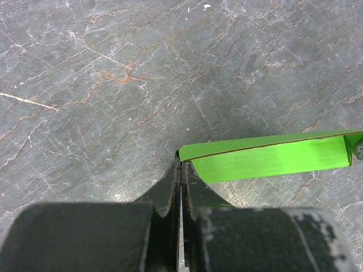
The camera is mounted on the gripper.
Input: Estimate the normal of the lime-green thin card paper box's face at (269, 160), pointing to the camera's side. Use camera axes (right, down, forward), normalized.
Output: [0.09, 0.34, -0.93]
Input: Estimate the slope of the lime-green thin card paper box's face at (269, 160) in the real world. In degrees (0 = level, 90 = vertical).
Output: 31°.
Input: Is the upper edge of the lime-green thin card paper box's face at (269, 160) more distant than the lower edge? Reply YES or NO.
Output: NO
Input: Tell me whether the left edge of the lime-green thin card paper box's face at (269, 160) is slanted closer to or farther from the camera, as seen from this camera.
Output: Closer.
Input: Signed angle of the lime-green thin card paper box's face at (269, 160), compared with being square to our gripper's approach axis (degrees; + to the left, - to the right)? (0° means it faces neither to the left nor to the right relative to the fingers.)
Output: -7
